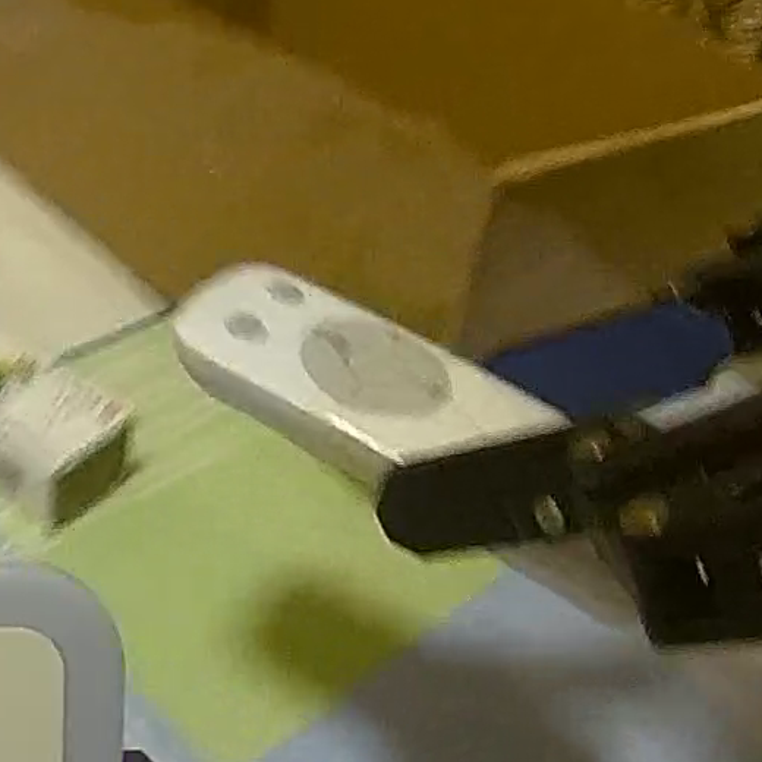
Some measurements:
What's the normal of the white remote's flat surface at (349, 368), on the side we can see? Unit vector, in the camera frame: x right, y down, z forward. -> x=0.21, y=-0.74, z=-0.64
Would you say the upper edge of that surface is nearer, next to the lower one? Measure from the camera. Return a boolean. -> False
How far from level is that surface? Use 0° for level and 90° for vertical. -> 4°
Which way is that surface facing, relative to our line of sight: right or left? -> Right
